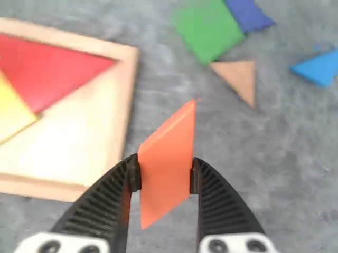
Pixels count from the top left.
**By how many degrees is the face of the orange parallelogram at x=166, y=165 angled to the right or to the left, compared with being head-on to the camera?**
3 degrees to the left

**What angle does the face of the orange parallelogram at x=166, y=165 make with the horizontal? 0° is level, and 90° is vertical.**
17 degrees

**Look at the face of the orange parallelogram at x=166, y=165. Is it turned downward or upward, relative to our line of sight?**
downward

